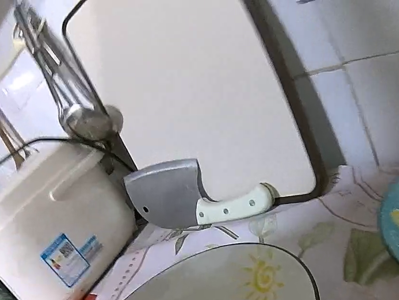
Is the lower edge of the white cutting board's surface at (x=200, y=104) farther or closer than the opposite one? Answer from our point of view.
Farther
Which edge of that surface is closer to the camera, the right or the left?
Right
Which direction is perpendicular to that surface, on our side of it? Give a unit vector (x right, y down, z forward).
x=-0.60, y=0.37, z=-0.71
